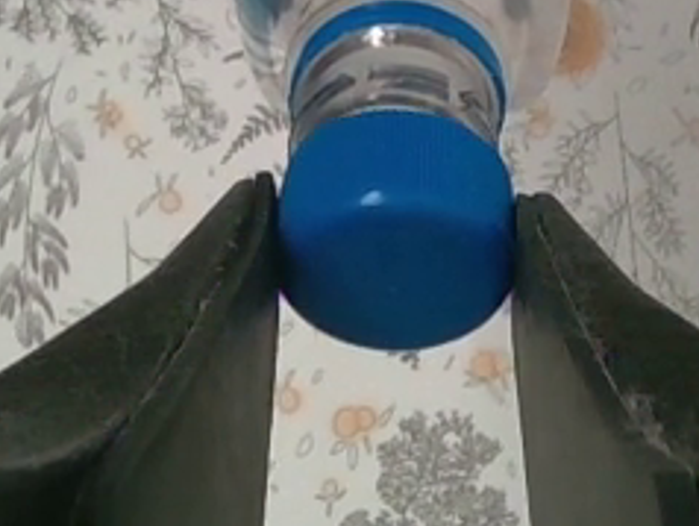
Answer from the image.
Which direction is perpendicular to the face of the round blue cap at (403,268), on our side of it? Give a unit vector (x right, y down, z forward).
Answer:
x=0.00, y=0.73, z=-0.68
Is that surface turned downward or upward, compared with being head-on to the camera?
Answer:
Down.
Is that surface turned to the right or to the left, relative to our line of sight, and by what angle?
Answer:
3° right.
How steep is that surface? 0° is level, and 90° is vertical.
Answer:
58°.
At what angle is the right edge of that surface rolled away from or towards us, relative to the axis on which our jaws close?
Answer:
3° away.
